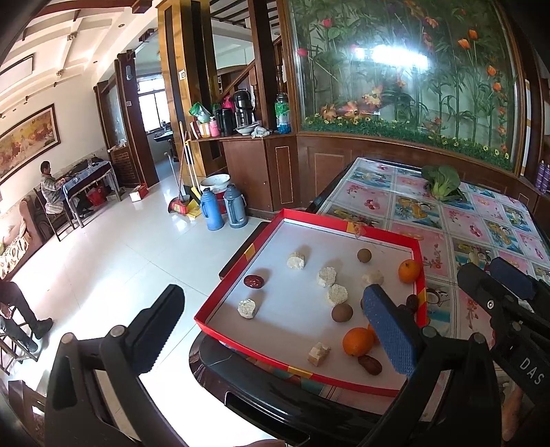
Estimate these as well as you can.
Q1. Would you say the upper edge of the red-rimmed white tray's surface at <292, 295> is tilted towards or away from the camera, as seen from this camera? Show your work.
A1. Normal (right, down, forward): x=-0.05, y=-0.82, z=-0.57
Result: away

